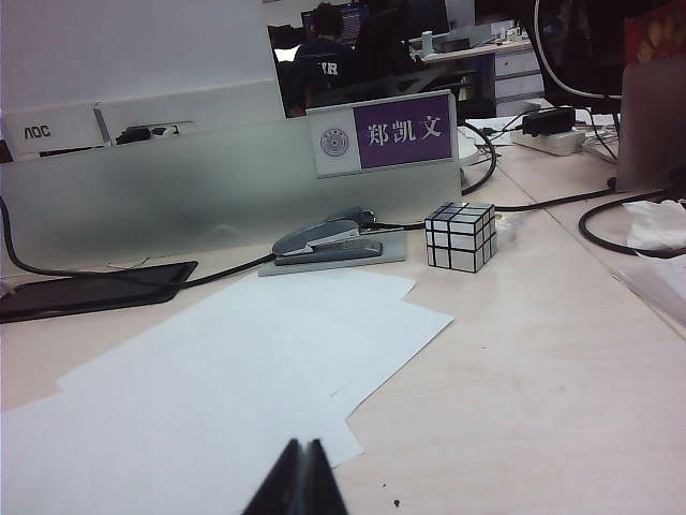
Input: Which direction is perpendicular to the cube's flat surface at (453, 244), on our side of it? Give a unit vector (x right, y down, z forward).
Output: x=-0.66, y=0.34, z=-0.67
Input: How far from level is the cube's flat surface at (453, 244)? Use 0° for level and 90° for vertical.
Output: 85°
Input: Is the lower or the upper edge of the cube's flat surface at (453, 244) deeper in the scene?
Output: Lower
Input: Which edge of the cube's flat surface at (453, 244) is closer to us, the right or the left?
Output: Right
